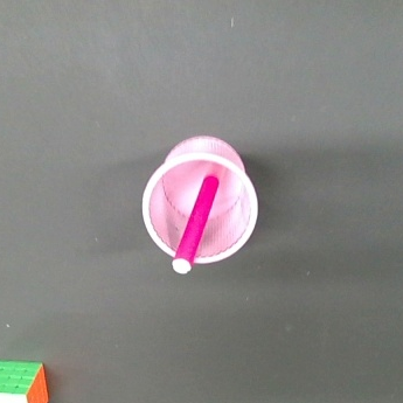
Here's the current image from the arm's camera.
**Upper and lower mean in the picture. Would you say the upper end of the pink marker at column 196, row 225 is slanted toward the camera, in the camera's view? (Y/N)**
N

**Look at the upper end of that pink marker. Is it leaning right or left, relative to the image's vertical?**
Right

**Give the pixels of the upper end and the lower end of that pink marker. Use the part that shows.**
column 214, row 177 and column 179, row 272

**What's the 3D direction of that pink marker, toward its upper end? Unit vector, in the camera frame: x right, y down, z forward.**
[0.27, -0.70, 0.66]

